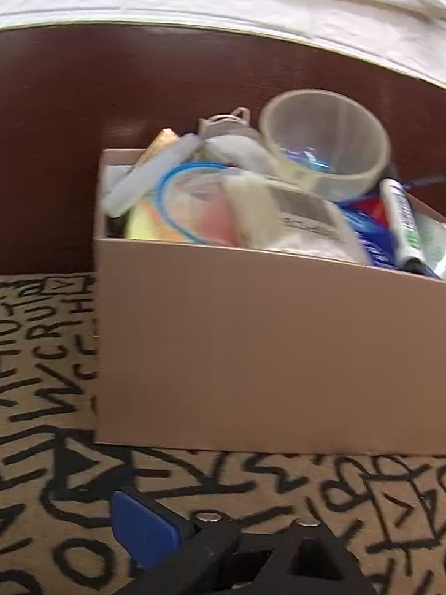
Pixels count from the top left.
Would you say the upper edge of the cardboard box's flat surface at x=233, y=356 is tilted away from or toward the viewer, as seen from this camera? toward the viewer
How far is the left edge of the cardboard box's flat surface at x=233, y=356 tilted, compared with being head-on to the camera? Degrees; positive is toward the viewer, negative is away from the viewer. 12
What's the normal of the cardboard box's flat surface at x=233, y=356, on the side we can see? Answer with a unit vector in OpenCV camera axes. (0.17, 0.48, -0.86)
